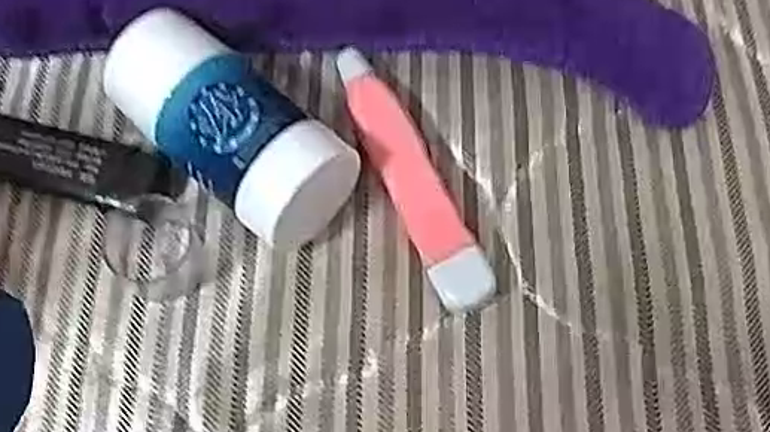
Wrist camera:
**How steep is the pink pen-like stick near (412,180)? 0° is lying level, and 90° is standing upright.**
3 degrees

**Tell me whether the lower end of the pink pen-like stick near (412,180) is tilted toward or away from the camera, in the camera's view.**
Toward

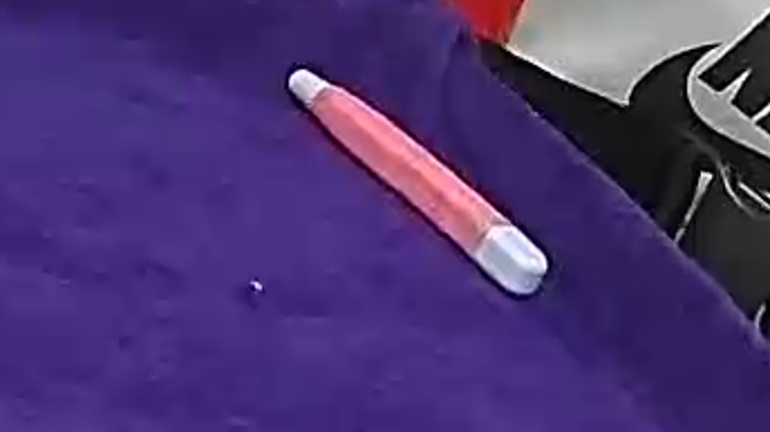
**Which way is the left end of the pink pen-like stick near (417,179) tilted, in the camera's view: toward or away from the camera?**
Away

